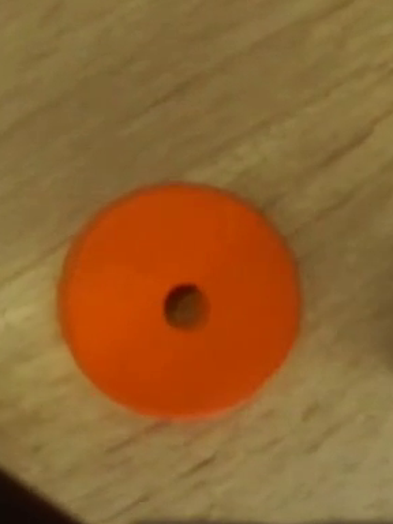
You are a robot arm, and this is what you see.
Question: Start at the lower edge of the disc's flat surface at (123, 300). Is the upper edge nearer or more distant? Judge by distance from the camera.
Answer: Nearer

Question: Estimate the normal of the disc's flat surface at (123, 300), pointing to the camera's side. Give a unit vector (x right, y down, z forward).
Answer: x=0.19, y=0.16, z=-0.97

